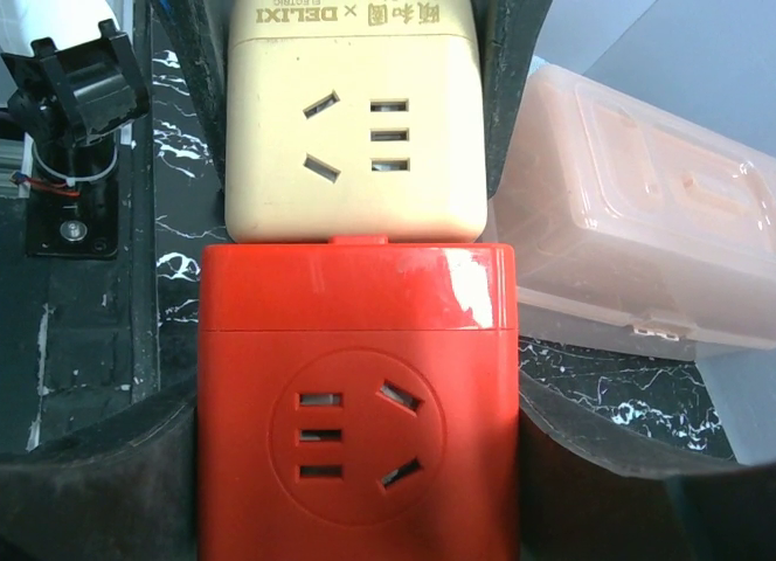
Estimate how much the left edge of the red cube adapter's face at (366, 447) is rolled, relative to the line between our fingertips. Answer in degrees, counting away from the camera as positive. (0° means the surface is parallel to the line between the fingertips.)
0
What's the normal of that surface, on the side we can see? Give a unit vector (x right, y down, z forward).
[0.05, -0.13, -0.99]
